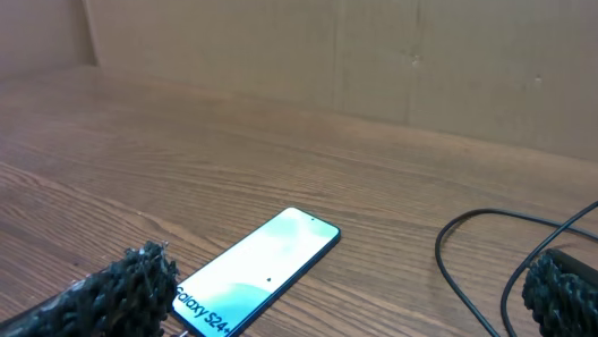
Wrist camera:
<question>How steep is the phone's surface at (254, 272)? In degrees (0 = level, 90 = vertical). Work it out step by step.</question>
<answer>Normal (right, down, forward): (-0.05, -0.86, -0.50)
Up: (-0.04, -0.86, -0.50)
Result: 1°</answer>
